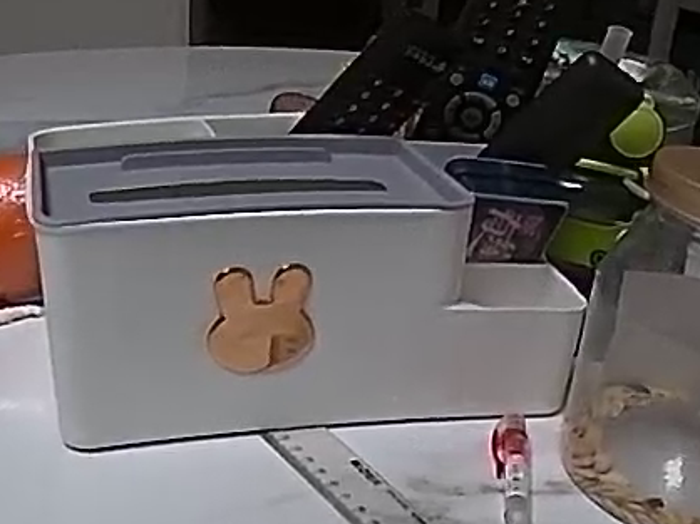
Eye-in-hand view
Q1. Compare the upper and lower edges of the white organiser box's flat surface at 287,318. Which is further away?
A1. Lower.

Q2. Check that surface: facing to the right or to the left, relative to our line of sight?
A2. Right.

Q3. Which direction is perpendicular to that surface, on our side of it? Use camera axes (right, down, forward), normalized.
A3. [0.26, 0.35, -0.90]

